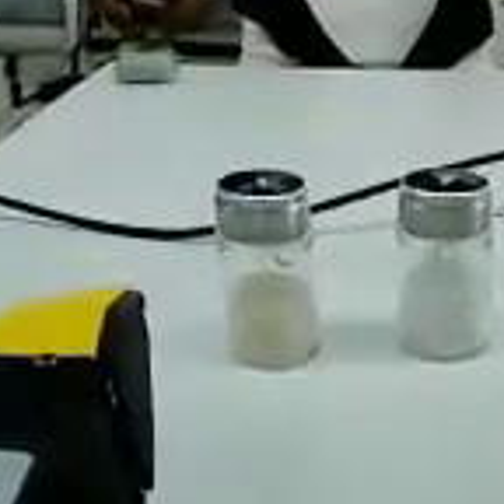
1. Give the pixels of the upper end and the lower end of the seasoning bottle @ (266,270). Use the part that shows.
(257,169) and (279,369)
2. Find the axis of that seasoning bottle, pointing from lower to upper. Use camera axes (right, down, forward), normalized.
(-0.07, -0.92, -0.39)
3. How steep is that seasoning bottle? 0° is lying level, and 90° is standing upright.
88 degrees
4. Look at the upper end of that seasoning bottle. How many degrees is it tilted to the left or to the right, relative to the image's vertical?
to the left by 6 degrees
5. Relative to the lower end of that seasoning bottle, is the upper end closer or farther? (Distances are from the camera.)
closer
